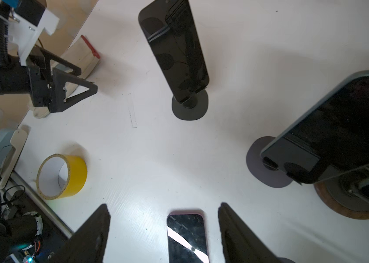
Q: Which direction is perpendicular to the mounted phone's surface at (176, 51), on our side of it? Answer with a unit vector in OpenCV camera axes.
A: x=0.36, y=0.60, z=-0.71
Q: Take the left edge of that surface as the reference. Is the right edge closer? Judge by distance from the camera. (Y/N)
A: N
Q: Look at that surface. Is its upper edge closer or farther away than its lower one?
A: Closer.
